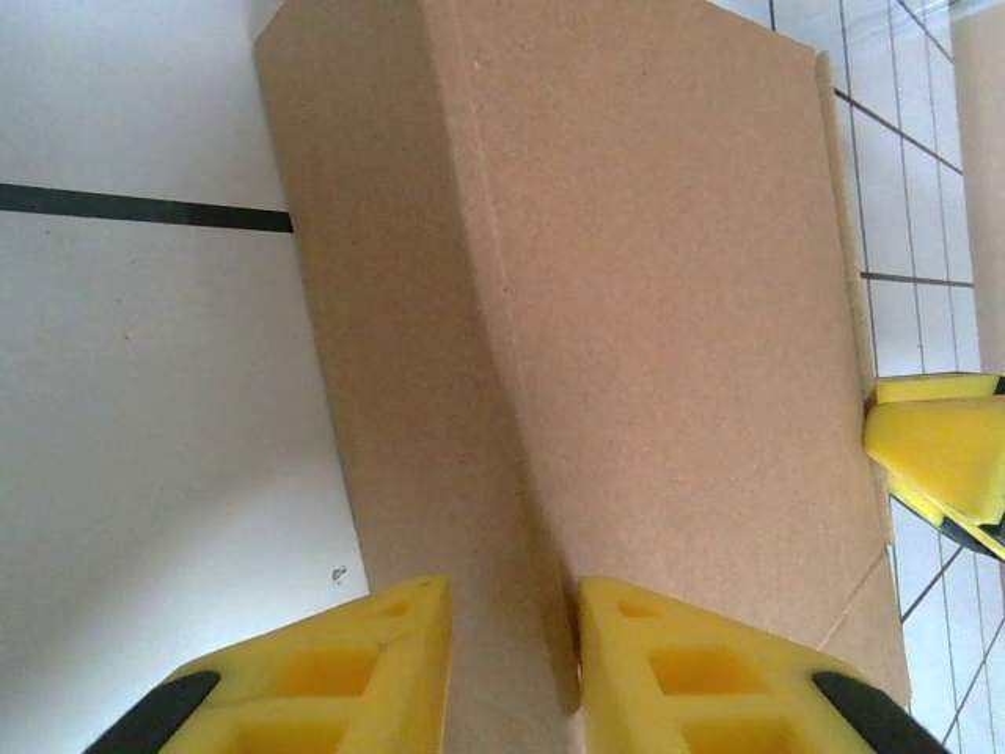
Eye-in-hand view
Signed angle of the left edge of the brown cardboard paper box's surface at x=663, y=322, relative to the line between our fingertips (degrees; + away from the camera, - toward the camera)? -43
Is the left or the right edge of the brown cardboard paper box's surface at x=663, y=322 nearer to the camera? left
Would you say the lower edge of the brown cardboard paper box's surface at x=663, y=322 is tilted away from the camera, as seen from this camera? no
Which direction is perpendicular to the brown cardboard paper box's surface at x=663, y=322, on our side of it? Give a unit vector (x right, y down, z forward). x=0.68, y=-0.09, z=-0.72
